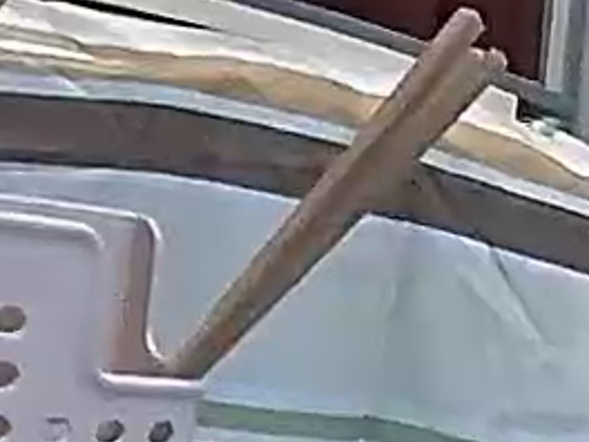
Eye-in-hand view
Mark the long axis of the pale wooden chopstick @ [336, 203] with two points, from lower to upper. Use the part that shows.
[173, 378] and [492, 29]
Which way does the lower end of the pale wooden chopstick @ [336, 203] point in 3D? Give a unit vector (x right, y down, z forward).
[-0.69, 0.73, -0.01]
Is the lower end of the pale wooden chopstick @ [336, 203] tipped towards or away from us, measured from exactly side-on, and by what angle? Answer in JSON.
{"direction": "towards", "degrees": 3}
